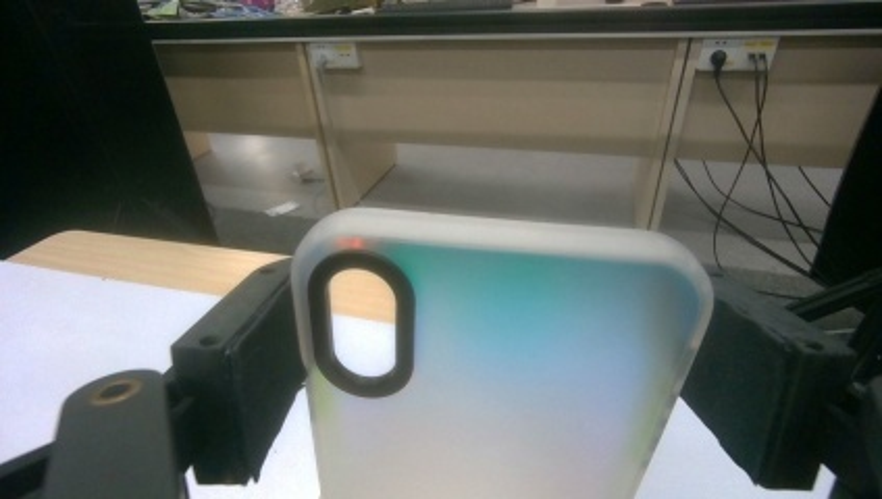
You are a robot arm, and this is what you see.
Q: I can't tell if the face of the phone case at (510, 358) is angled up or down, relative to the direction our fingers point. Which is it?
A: down
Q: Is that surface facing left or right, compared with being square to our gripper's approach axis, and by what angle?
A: 4 degrees left
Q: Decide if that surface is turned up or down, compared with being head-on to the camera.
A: down
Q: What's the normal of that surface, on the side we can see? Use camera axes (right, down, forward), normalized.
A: x=-0.06, y=0.44, z=-0.90
